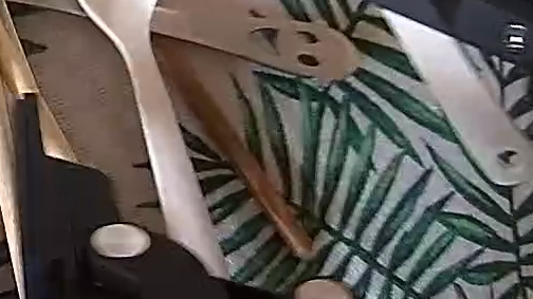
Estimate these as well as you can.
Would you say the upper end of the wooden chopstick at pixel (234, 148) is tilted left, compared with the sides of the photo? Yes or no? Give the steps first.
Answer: Ends: upper (154, 40); lower (310, 256)
Result: Yes.
